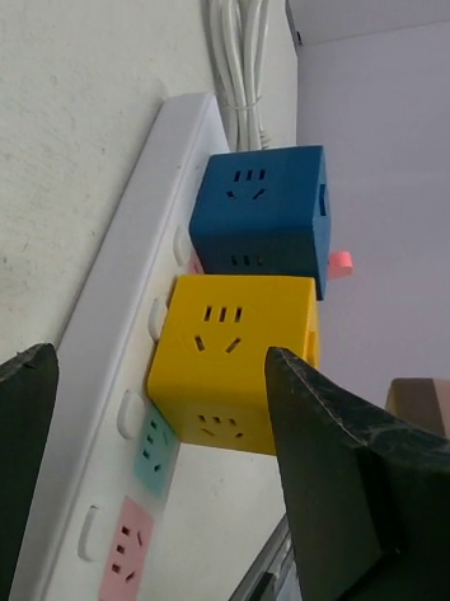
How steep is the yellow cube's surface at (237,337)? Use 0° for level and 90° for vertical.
85°.
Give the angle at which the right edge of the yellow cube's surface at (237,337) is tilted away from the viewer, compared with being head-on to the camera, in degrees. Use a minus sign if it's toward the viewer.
-8
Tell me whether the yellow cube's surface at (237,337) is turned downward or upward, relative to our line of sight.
Upward.
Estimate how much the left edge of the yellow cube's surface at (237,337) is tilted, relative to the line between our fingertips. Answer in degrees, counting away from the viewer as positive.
12
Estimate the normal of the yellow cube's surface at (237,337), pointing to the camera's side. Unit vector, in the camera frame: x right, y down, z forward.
x=-0.15, y=-0.57, z=-0.81
